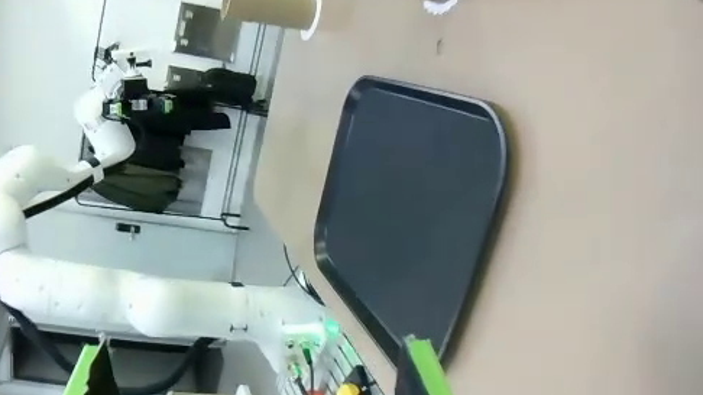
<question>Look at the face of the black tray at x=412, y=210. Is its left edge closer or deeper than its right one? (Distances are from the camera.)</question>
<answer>deeper</answer>
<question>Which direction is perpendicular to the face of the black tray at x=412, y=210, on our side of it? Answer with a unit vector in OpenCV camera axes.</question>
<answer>[-0.90, -0.12, -0.43]</answer>
